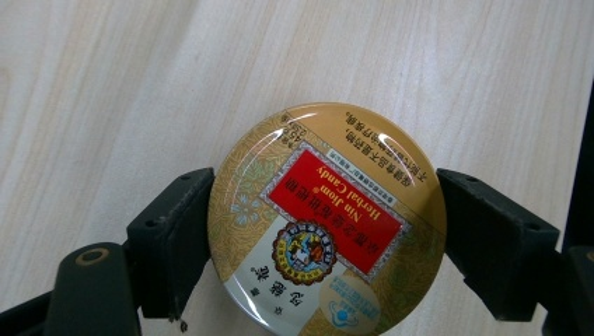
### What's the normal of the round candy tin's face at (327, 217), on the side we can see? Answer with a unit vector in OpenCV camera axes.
[0.05, -0.08, -1.00]

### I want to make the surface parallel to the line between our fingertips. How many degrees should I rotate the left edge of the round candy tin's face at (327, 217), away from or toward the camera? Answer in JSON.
{"turn": "away", "degrees": 3}

